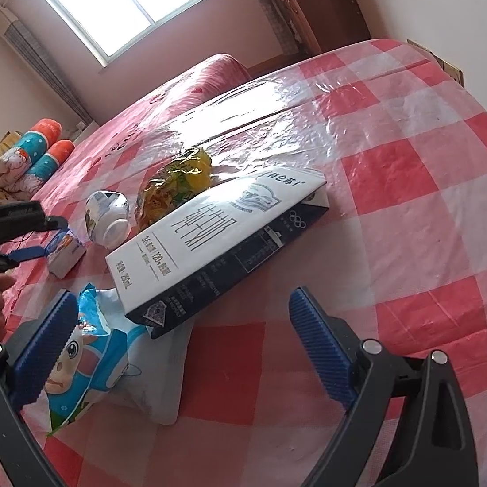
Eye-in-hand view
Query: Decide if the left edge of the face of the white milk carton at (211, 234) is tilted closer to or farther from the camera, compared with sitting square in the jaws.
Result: Farther
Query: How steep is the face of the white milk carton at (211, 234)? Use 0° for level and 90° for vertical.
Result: 15°
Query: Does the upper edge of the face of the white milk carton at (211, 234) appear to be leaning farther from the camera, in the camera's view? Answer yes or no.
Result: Yes
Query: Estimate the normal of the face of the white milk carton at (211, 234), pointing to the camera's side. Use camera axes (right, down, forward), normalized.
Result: (-0.21, -0.69, -0.70)
